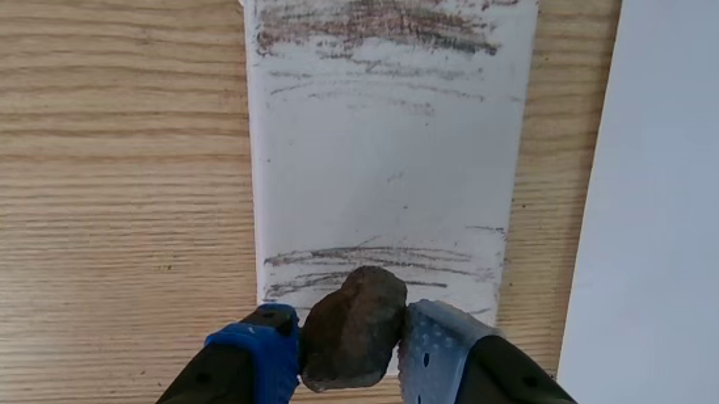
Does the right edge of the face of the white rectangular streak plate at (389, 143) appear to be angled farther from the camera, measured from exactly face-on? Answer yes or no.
yes

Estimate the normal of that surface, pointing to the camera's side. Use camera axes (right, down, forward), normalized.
(0.15, 0.18, -0.97)

